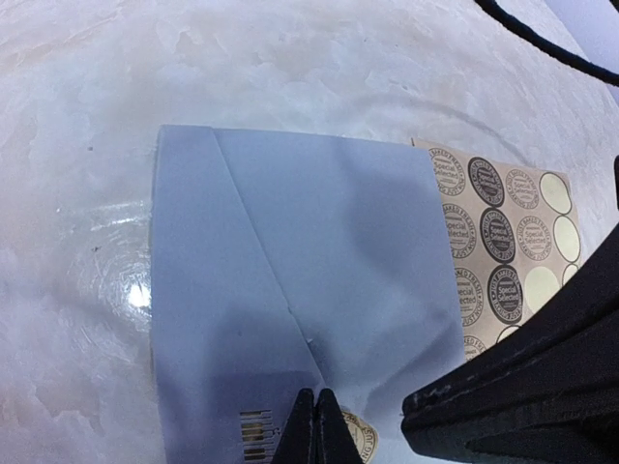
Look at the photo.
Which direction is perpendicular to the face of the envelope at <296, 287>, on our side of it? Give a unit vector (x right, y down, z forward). x=0.30, y=-0.31, z=-0.90
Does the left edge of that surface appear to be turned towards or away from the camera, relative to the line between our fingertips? towards
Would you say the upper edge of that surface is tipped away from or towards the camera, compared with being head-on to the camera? away
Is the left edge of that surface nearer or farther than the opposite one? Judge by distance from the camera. nearer
